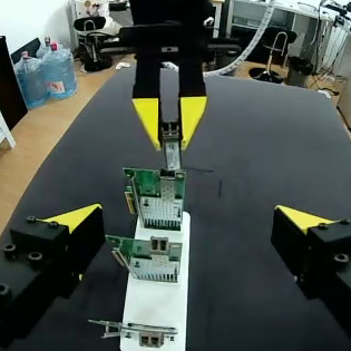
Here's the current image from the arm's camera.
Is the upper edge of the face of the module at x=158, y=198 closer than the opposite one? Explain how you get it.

Normal (right, down, forward): x=-0.05, y=0.78, z=-0.63
Result: Yes.

